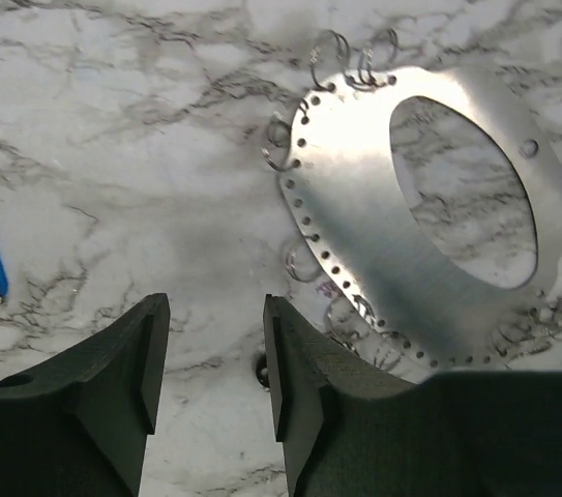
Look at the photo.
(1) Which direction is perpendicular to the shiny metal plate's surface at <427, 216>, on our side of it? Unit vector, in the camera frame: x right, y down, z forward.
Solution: [0.15, 0.21, -0.97]
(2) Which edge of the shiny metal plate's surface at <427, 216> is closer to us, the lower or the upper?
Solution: upper
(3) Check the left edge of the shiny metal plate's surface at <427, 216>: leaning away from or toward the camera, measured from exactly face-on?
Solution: toward
